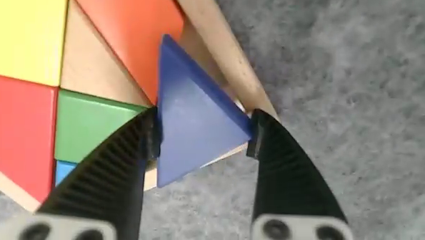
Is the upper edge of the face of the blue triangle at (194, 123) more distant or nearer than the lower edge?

Nearer.

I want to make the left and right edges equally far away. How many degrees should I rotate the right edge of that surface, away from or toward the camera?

Turn it 6 degrees away from the camera.

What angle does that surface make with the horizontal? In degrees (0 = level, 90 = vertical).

4 degrees.

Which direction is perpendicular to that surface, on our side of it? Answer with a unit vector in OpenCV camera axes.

[-0.04, 0.60, -0.80]

